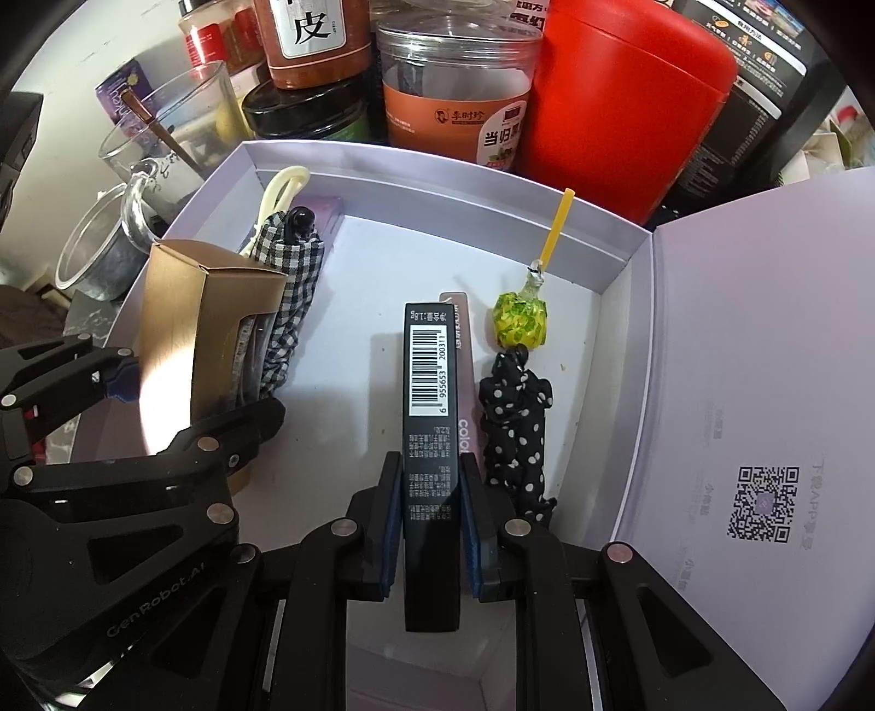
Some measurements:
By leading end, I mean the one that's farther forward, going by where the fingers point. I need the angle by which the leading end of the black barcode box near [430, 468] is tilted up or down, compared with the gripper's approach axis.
Up by 62°
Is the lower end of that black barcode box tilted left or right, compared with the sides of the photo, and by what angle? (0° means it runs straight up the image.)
0°
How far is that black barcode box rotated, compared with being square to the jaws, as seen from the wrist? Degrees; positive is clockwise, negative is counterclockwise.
-1
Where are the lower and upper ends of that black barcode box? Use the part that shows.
[431, 632] and [429, 303]
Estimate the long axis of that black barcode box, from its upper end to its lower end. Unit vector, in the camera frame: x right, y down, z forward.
[0.01, 0.96, -0.28]
